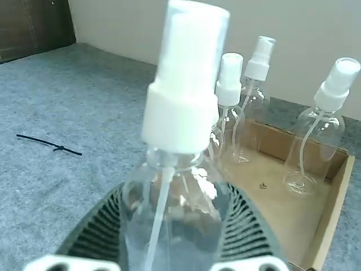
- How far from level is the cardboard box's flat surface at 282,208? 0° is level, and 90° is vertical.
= 0 deg.
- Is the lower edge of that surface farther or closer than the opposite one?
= Closer.
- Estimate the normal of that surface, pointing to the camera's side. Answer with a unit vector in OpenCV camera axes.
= [0.00, -0.81, -0.59]
